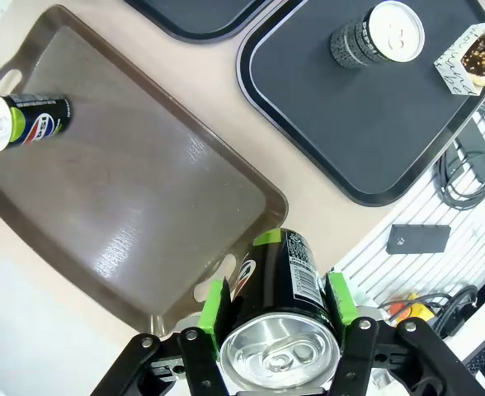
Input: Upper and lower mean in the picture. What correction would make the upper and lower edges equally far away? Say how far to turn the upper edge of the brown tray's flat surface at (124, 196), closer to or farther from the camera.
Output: Turn it farther from the camera by 20 deg
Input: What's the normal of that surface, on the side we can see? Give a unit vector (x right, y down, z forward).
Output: x=0.01, y=0.33, z=-0.94
